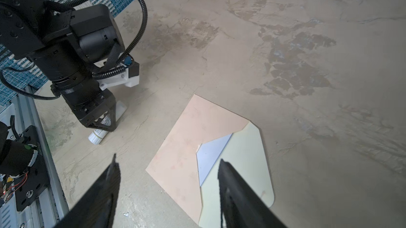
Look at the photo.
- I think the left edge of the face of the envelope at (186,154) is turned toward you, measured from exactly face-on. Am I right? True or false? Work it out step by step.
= Normal (right, down, forward): (-0.19, -0.39, -0.90)
Result: False
